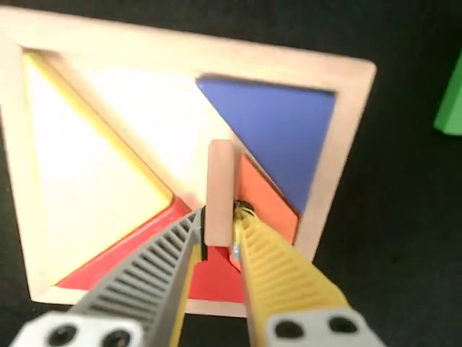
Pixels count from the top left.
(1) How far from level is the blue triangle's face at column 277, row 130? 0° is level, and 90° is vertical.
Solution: 4°
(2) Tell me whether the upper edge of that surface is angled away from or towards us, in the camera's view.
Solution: Towards us
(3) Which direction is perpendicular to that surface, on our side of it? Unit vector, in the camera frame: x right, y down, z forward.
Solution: (0.01, 0.50, -0.87)
